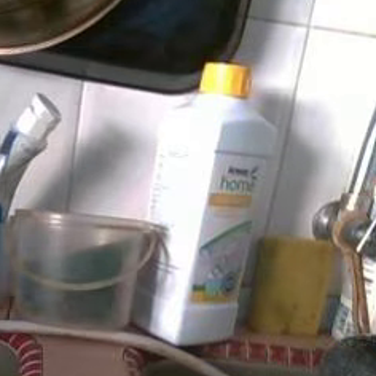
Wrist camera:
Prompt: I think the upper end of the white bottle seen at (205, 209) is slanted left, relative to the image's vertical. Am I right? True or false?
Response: false

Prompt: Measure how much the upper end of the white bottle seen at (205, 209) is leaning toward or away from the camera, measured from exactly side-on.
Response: toward by 4°

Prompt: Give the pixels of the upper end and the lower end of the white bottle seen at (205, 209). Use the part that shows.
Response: (226, 63) and (185, 345)

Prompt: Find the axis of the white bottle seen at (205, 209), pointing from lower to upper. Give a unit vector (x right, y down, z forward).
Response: [0.12, -0.99, -0.05]

